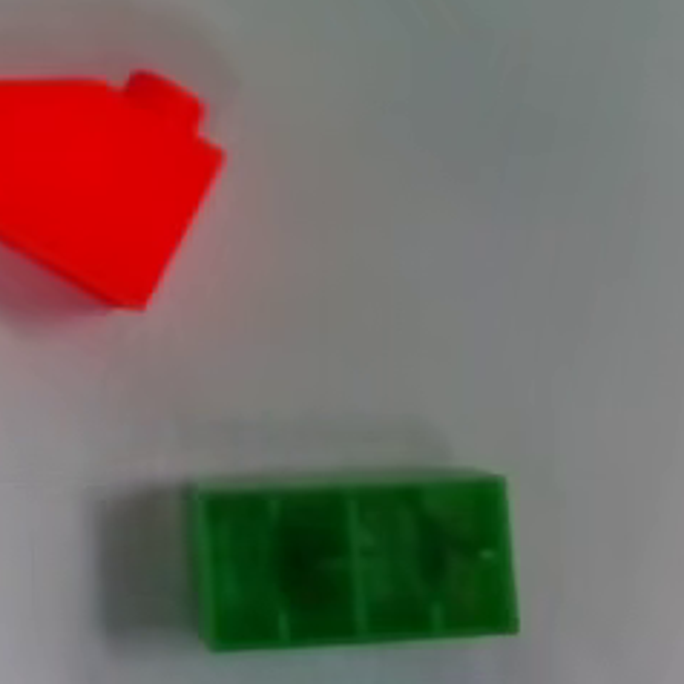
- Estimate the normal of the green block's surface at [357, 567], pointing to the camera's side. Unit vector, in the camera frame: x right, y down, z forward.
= [0.18, -0.05, -0.98]
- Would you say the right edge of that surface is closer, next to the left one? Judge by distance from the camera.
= Nope
